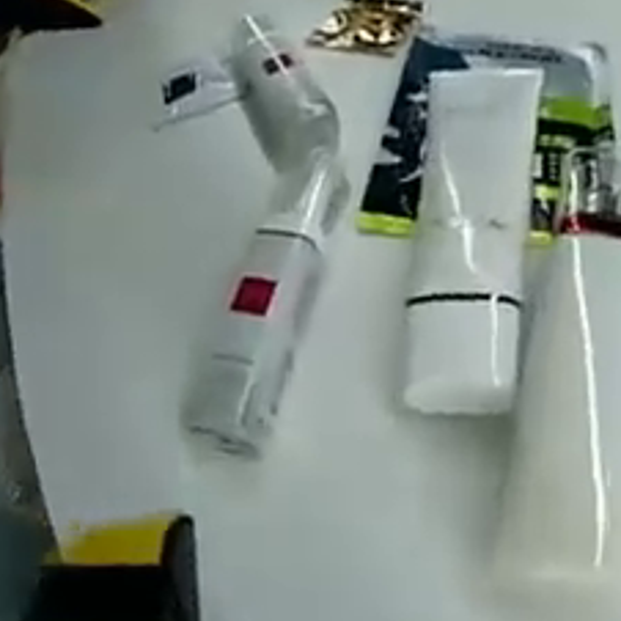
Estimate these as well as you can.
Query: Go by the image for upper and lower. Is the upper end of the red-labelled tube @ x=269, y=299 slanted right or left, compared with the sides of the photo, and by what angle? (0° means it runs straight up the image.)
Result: right by 21°
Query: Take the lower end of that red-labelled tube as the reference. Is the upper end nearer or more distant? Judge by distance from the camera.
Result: more distant
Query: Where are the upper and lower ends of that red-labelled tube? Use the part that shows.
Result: x=330, y=154 and x=219, y=447
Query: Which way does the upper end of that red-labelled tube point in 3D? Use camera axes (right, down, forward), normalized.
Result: (0.29, -0.84, 0.45)
